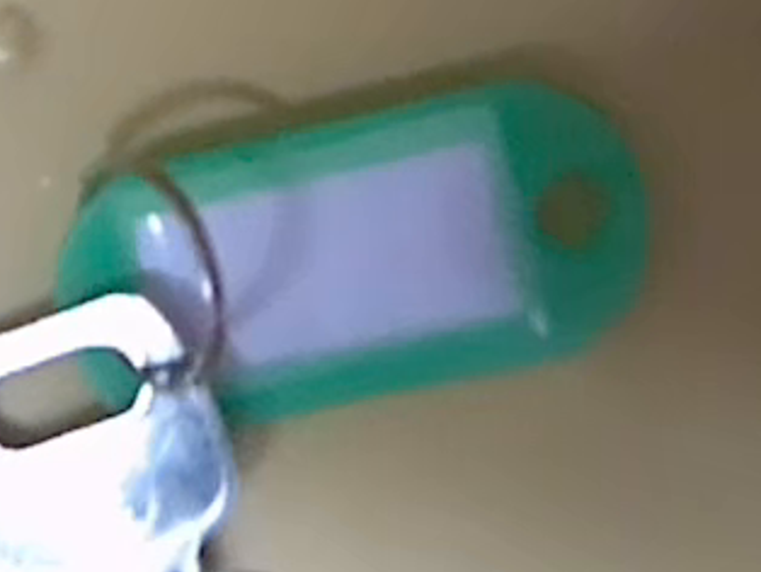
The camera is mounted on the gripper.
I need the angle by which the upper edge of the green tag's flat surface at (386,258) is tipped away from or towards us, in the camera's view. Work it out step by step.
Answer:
Normal (right, down, forward): [0.10, 0.29, -0.95]
Result: Towards us by 16 degrees.
